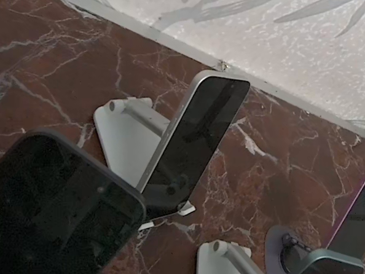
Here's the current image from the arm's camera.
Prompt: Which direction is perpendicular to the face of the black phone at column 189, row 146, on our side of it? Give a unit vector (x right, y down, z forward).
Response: x=0.57, y=0.62, z=-0.54

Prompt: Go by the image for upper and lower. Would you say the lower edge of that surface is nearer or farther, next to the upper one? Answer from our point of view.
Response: farther

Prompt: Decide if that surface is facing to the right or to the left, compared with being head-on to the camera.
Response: right

